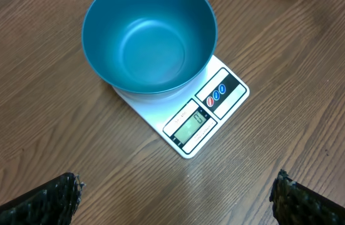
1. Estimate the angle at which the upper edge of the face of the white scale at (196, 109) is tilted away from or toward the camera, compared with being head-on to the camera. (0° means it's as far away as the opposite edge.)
10° away from the camera.
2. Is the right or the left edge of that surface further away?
The right edge.
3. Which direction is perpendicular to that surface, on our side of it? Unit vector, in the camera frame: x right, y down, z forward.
(0.07, -0.15, -0.99)
